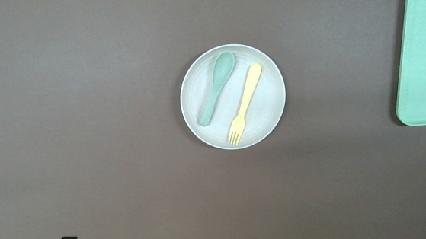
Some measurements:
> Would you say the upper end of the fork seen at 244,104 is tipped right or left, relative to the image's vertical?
right
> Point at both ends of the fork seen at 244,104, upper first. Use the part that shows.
257,63 and 232,144
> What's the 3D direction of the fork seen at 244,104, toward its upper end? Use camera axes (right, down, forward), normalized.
(0.27, -0.96, -0.11)
